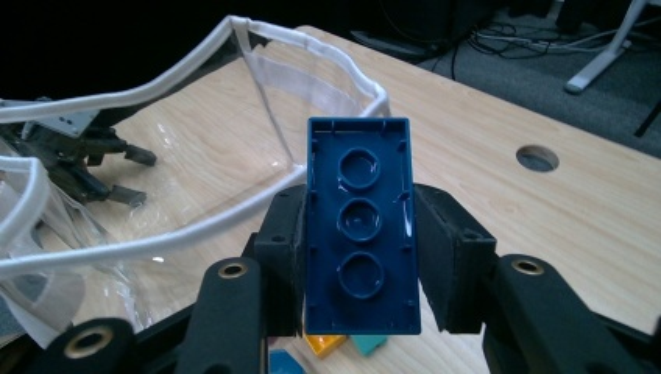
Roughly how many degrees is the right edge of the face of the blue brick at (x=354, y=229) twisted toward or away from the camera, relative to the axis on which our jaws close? Toward the camera by 2°.
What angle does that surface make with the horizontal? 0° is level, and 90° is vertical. 25°.
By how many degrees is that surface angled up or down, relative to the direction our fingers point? Up by 33°.
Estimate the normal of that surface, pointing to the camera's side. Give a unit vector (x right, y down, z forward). (-0.02, -0.26, -0.96)
